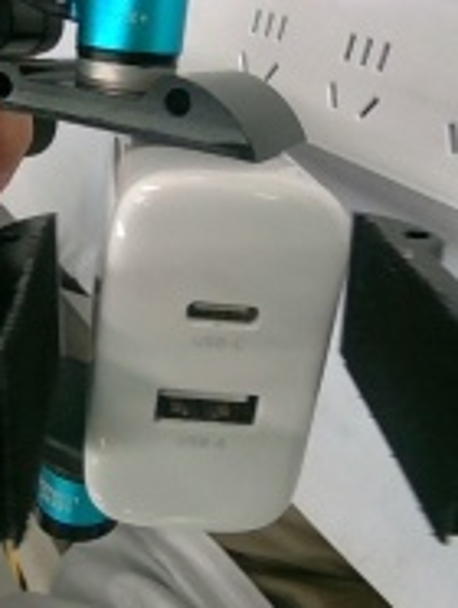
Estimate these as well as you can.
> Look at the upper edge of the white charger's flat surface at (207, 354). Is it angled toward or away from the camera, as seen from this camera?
toward
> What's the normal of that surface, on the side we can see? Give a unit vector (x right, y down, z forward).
[0.02, 0.42, -0.91]
